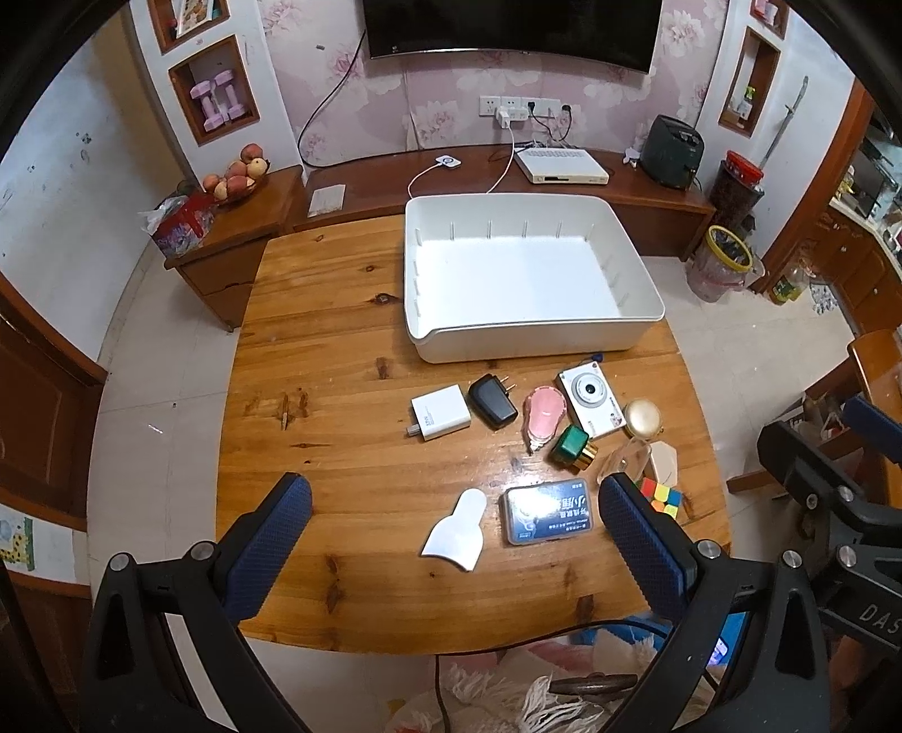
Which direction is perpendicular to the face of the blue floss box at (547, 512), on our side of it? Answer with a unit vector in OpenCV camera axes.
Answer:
[-0.03, -0.46, -0.89]
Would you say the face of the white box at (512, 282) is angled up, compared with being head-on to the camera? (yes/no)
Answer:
Yes
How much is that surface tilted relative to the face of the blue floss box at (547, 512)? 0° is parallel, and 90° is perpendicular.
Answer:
1 deg
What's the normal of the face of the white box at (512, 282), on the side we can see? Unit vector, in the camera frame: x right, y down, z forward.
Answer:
[-0.02, -0.47, -0.88]
